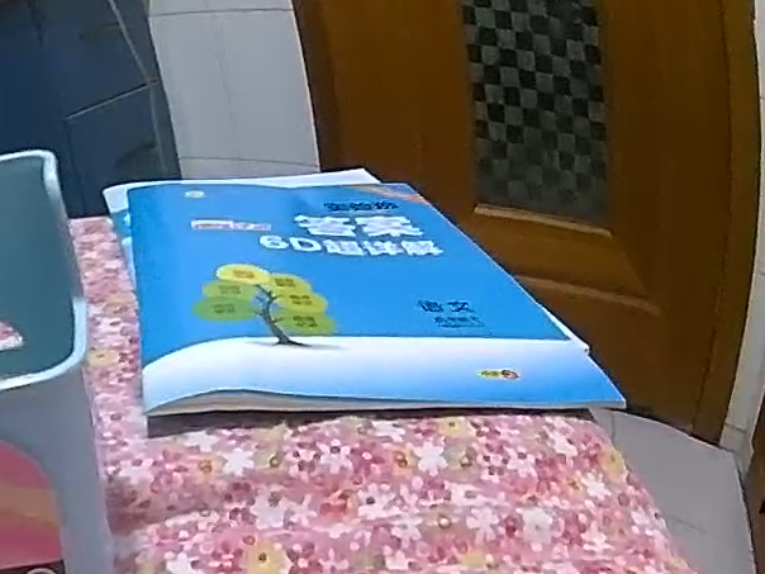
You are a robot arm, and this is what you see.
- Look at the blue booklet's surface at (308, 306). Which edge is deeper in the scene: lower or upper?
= The upper edge.
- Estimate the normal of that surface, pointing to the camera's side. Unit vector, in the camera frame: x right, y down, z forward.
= x=0.11, y=-0.93, z=-0.35
